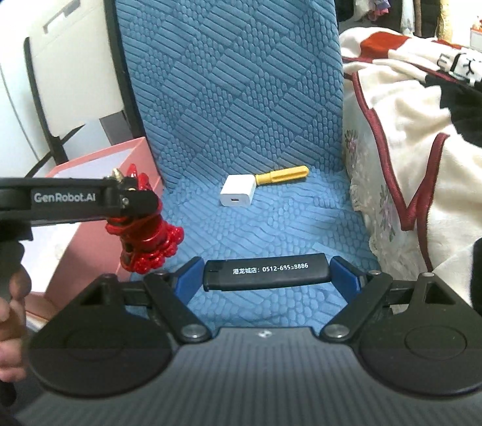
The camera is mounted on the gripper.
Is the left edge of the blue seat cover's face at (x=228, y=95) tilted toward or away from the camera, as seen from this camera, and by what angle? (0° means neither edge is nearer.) away by 11°
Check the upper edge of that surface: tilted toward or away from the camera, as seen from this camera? toward
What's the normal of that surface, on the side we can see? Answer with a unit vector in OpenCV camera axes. x=-0.13, y=0.60, z=-0.79
